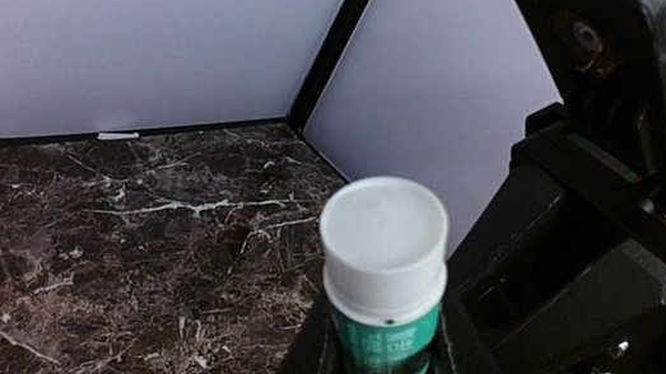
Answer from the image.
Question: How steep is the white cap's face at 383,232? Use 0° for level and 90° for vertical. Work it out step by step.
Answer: Normal (right, down, forward): (-0.11, -0.52, -0.85)
Up: (0.41, -0.73, -0.55)
Result: 37 degrees

